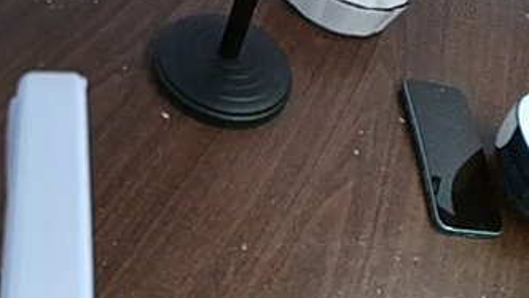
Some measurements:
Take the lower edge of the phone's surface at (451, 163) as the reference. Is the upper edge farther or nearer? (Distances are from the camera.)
farther
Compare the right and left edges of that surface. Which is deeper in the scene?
the right edge
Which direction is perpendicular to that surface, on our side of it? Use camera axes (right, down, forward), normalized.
(0.29, -0.57, -0.77)
